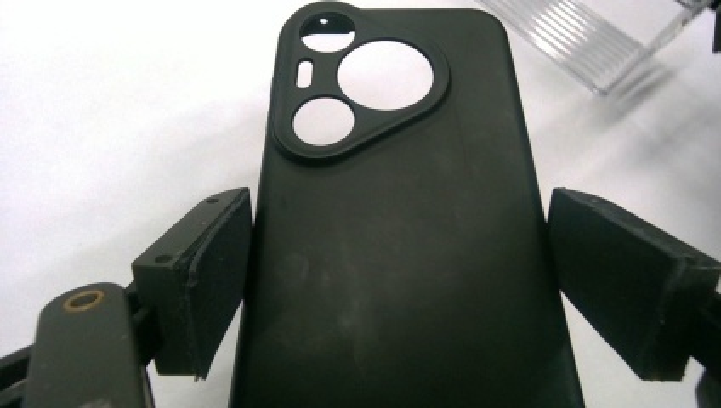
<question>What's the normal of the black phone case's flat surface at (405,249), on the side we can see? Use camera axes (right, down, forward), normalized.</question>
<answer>(-0.05, -0.34, -0.94)</answer>
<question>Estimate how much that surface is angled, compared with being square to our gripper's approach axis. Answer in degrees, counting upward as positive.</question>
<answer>38</answer>
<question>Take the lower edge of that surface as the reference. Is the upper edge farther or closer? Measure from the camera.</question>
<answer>Farther.</answer>
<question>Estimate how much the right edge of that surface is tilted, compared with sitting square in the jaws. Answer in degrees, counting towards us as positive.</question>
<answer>3</answer>
